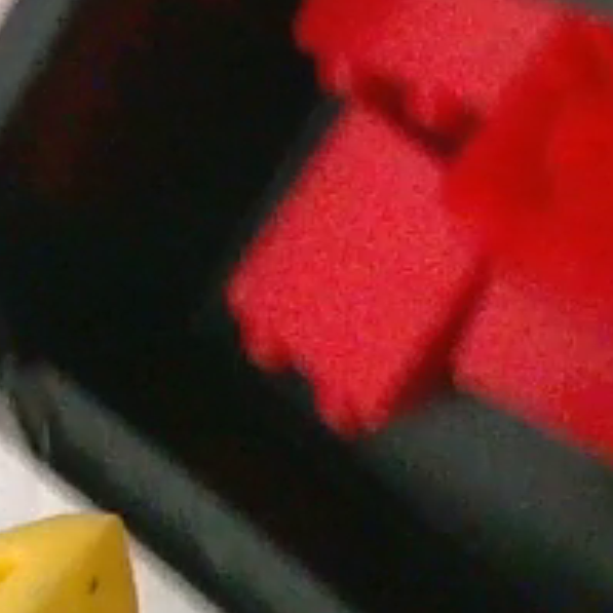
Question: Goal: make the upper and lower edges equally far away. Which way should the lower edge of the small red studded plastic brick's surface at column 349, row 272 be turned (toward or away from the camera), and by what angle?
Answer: 0°

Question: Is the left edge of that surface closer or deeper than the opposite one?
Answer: Deeper

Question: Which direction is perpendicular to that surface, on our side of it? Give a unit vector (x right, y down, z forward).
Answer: x=-0.43, y=0.02, z=-0.90

